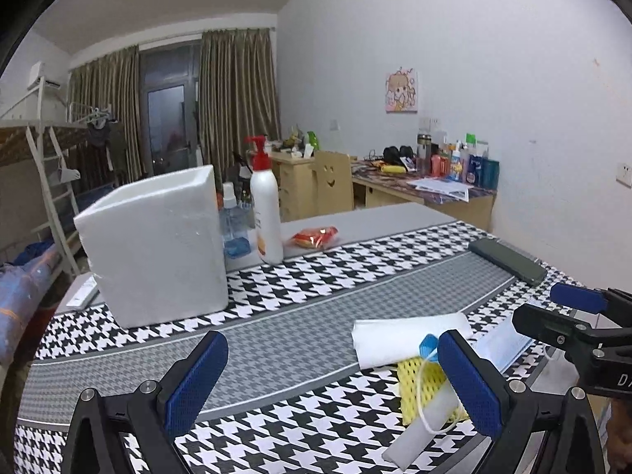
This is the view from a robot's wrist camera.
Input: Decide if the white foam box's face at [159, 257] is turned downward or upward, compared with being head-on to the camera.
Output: Down
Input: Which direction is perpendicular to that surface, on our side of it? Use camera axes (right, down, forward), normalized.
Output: x=0.34, y=0.38, z=-0.86
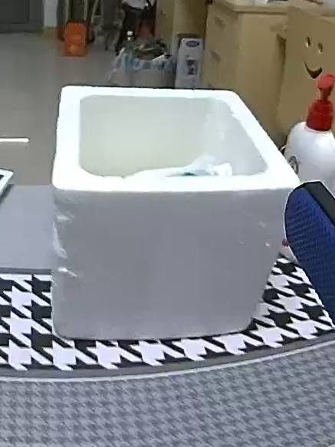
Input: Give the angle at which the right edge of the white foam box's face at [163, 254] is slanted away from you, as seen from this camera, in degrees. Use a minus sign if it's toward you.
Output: 11
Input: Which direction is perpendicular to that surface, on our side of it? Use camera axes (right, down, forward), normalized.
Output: x=0.16, y=0.62, z=-0.77
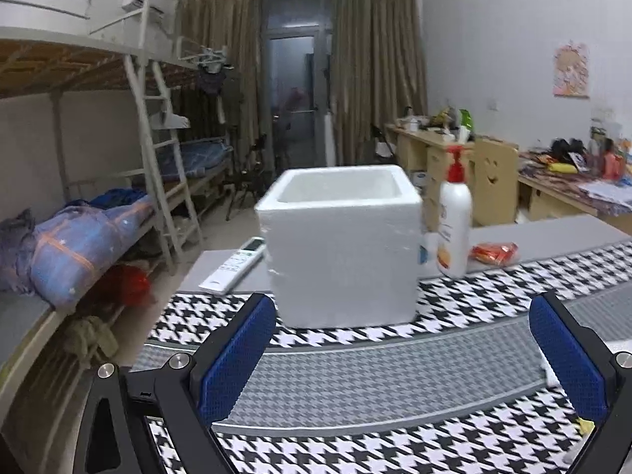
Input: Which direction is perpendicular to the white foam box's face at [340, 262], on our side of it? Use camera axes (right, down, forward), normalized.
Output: x=-0.11, y=0.43, z=-0.90
